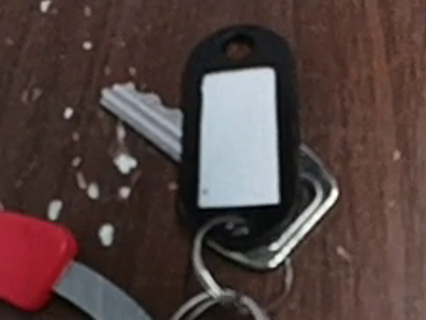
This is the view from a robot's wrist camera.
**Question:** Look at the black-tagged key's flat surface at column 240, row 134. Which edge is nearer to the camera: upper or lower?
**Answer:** Lower

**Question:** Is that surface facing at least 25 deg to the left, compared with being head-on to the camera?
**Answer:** No

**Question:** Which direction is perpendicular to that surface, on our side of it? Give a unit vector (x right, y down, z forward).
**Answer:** (-0.24, -0.47, -0.85)

